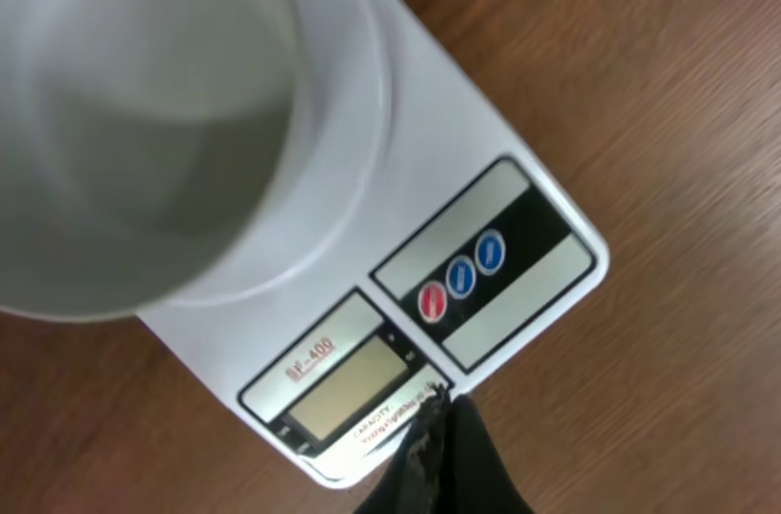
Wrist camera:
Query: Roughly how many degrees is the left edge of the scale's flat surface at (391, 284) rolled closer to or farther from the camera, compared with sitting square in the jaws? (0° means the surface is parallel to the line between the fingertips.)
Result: 2 degrees closer to the camera
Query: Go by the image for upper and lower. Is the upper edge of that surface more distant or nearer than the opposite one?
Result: Nearer
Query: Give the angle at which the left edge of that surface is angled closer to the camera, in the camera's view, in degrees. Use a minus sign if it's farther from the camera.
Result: -6
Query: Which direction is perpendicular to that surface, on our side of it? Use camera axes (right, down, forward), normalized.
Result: (-0.11, 0.20, -0.97)
